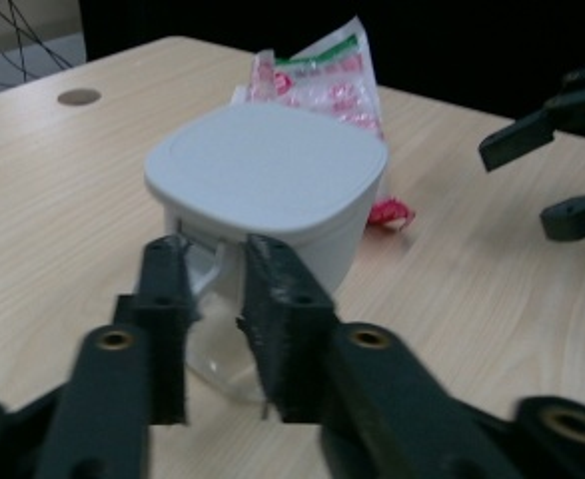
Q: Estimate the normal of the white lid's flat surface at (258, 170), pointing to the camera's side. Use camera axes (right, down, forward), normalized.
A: [0.15, -0.75, -0.65]
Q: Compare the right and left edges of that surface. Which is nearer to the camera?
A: Left.
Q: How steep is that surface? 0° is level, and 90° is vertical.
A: 1 degree.
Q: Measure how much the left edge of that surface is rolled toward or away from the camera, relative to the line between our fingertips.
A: Away by 1 degree.
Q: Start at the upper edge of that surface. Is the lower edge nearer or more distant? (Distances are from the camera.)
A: Nearer.
